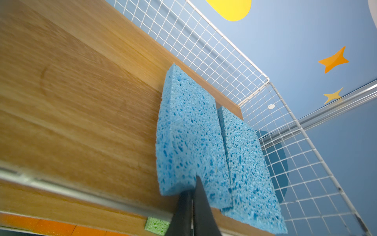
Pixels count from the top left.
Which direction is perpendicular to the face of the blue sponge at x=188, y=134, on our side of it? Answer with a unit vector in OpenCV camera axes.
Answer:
[0.69, -0.46, -0.56]
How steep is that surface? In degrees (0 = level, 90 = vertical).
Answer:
8 degrees
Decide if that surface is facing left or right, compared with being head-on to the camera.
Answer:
Right
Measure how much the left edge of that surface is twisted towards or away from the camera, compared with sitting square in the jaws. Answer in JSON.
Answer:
{"direction": "towards", "degrees": 44}
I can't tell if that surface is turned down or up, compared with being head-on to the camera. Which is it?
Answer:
Up
